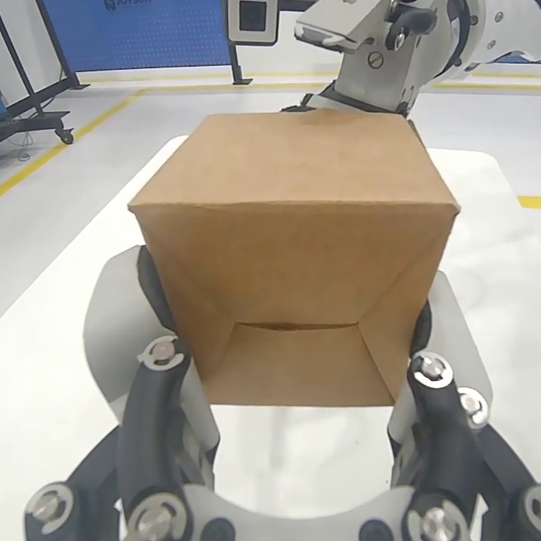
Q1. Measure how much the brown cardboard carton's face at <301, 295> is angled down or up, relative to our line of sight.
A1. 36° down

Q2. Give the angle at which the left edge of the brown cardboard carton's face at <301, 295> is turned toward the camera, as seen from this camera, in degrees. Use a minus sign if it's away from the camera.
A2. 0

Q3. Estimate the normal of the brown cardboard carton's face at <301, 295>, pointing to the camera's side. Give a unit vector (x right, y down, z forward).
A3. (-0.08, 0.54, -0.84)

